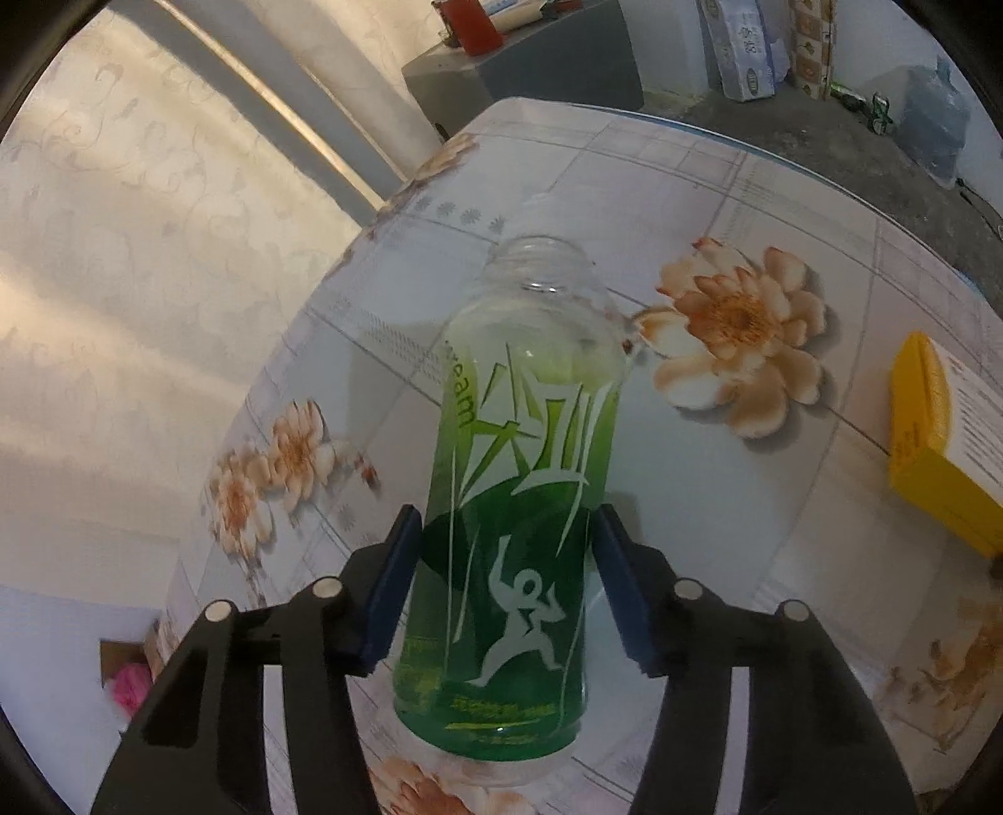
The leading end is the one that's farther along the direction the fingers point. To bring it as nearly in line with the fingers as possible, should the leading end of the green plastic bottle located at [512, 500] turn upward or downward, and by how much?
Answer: Turn it downward by 59 degrees.
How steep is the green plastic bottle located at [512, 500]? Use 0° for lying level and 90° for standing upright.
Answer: 2 degrees.
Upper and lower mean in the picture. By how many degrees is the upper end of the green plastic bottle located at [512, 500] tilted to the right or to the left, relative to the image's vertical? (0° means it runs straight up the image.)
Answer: To the right by 7 degrees.
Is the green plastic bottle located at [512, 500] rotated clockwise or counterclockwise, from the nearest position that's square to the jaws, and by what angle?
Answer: Clockwise by 8 degrees.
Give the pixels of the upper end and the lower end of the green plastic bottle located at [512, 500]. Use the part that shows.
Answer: [538, 236] and [479, 759]
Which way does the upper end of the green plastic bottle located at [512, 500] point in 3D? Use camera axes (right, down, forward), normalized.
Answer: x=0.12, y=-0.94, z=0.31
